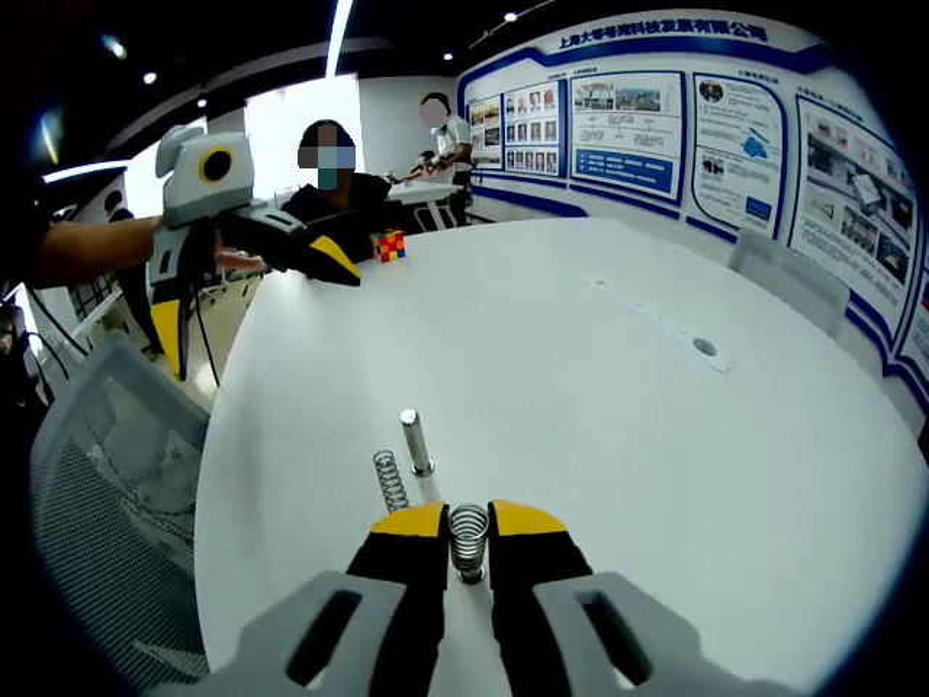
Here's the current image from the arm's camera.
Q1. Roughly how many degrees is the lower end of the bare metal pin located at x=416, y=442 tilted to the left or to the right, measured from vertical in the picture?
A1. 15° to the right

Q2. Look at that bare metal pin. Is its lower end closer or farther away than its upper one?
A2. farther away

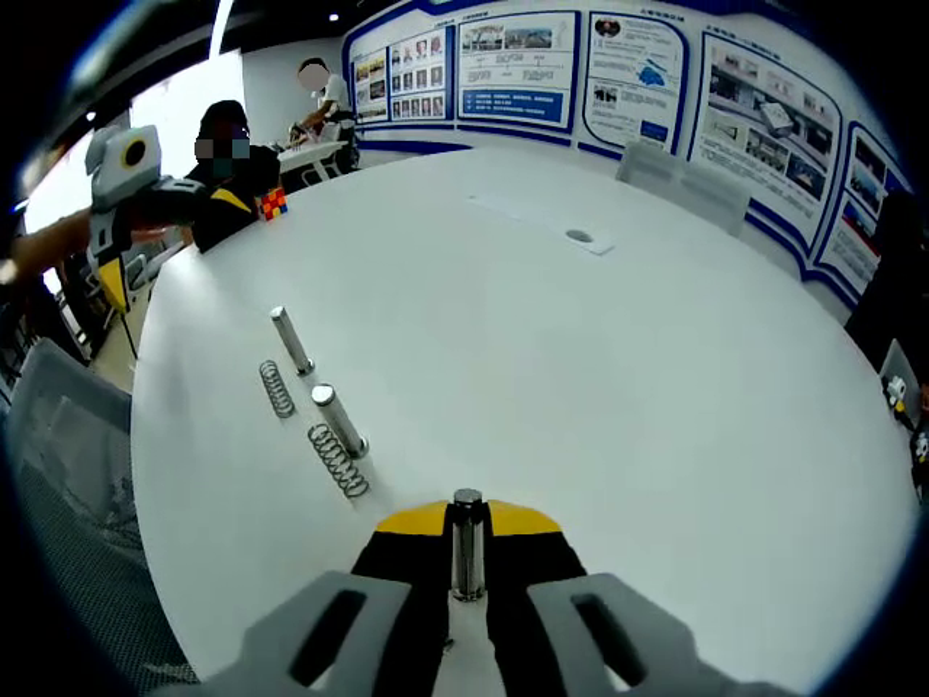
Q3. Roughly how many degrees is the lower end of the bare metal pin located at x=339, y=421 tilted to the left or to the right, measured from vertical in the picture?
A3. 32° to the right

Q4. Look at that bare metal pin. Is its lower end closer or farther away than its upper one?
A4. farther away

